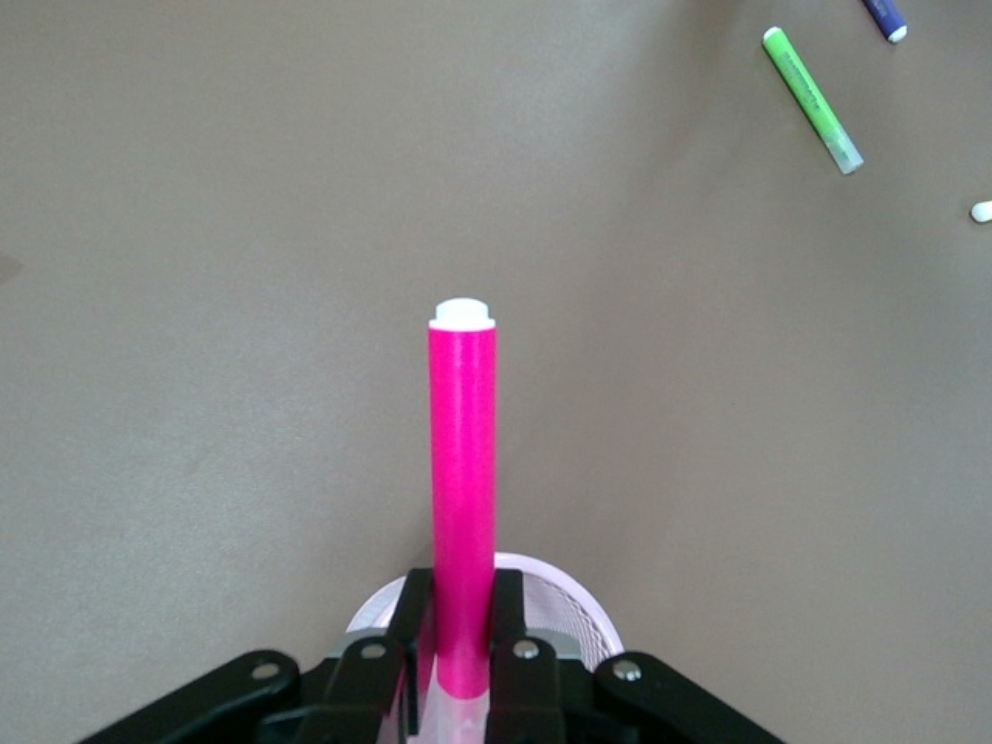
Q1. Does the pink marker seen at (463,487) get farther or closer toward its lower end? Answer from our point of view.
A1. Farther

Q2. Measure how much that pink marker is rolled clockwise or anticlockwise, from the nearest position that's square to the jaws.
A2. 2 degrees clockwise

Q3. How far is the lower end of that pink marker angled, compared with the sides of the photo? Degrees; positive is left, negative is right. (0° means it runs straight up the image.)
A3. 0

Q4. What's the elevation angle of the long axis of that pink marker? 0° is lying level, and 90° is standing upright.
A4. 33 degrees

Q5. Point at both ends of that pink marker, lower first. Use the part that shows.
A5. (463,698) and (463,298)

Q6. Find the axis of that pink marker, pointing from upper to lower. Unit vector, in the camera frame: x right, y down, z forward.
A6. [-0.01, 0.97, 0.25]

